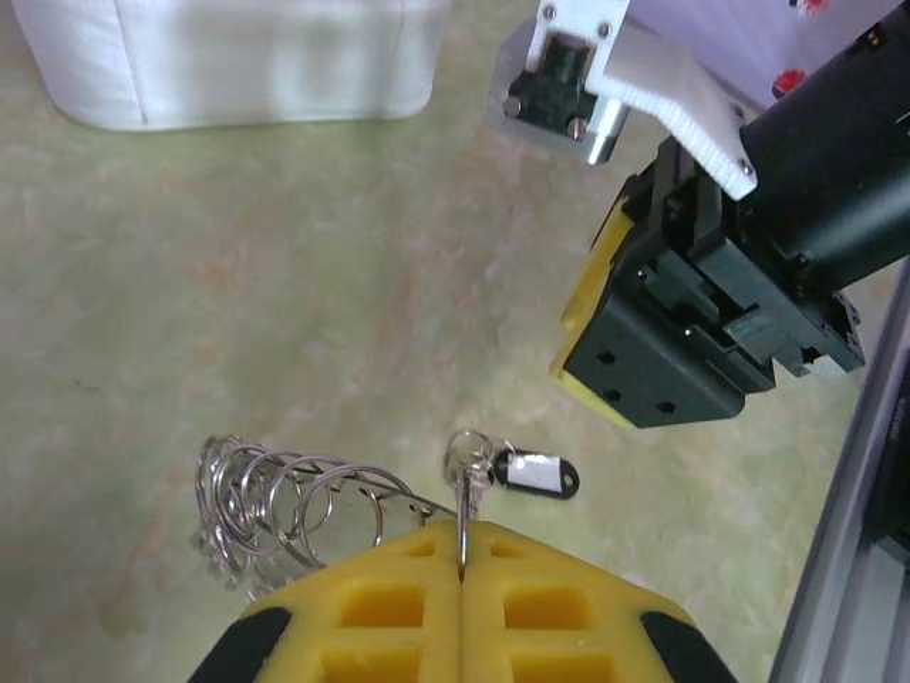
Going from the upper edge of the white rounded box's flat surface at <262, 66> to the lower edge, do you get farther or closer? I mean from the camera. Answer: farther
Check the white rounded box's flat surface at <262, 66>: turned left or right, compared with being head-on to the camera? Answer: right
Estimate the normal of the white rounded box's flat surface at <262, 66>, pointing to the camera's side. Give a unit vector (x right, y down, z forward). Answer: x=0.36, y=0.85, z=-0.38
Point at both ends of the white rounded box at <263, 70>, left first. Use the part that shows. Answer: <39, 79> and <451, 62>
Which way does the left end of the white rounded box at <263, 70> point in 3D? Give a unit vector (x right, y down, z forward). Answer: x=-0.91, y=0.22, z=-0.36
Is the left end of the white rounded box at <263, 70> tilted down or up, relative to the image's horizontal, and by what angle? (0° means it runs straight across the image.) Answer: down by 2 degrees
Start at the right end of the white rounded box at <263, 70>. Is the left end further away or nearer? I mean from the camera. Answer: nearer
